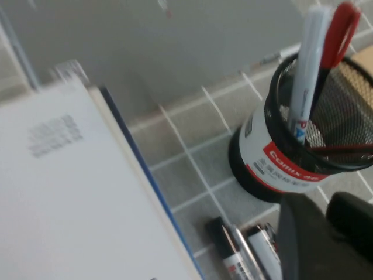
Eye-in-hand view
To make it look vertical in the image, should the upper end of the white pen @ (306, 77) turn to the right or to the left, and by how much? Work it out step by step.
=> Ends: upper (319, 6); lower (294, 142)
Result: turn it 10 degrees to the left
